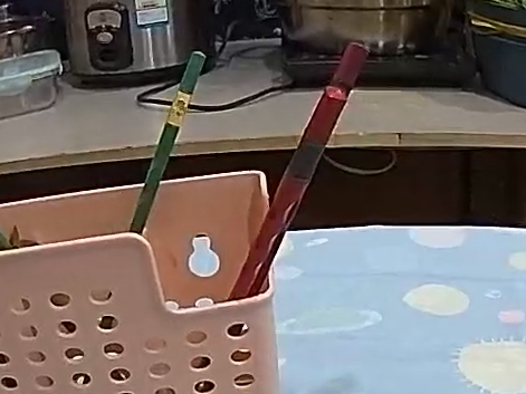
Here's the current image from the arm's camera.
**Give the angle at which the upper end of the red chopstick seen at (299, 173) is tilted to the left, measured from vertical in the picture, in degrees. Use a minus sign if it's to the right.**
-25

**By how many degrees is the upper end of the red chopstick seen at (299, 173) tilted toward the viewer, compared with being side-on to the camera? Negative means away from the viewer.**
4

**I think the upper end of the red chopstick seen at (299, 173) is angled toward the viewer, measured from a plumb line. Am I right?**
no

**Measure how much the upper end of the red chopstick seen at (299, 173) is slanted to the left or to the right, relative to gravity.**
right by 29 deg

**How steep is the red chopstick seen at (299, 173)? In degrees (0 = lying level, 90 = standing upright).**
58 deg

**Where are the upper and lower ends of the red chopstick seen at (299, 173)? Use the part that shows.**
(359, 44) and (239, 304)

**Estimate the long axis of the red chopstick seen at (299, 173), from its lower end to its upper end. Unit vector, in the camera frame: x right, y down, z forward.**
(0.40, -0.91, -0.12)

